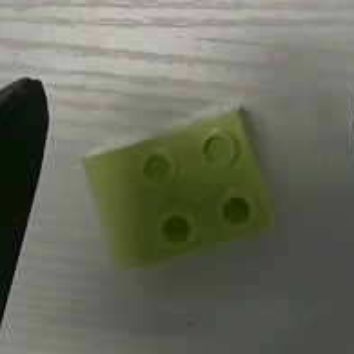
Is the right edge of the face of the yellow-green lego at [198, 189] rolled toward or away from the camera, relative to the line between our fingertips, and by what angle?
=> toward the camera by 4 deg
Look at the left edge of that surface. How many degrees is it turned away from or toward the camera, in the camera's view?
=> away from the camera by 7 deg
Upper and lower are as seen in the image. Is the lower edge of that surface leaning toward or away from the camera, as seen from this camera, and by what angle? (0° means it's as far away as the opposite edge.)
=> away from the camera by 9 deg
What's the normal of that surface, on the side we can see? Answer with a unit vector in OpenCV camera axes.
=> x=-0.15, y=0.14, z=-0.98
